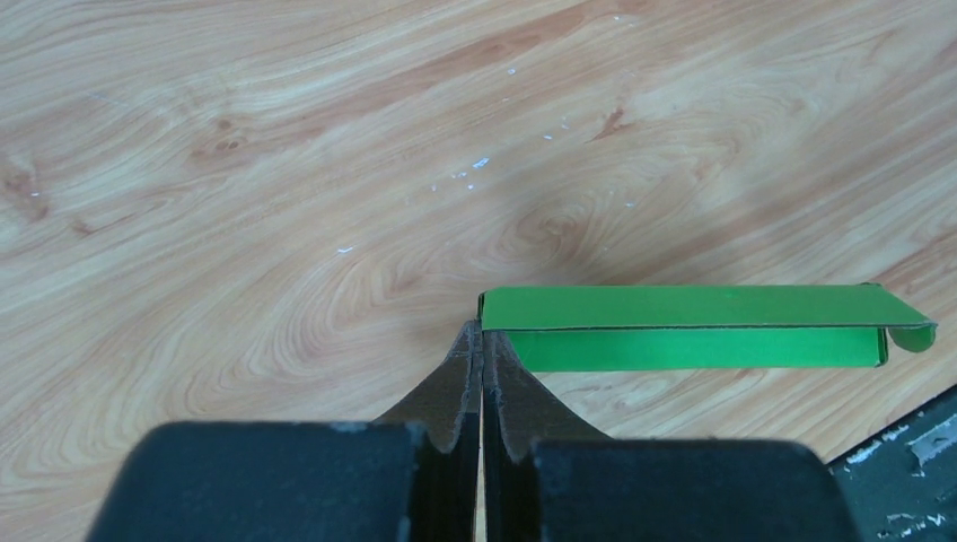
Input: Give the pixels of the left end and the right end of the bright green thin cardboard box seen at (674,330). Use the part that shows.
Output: (478,326) and (936,335)
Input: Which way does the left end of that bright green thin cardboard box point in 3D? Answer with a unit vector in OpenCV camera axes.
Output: (-1.00, -0.02, 0.00)
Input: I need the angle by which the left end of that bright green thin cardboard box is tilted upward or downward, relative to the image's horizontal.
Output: 1 deg up
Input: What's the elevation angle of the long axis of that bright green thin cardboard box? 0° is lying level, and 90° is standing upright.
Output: 5 deg
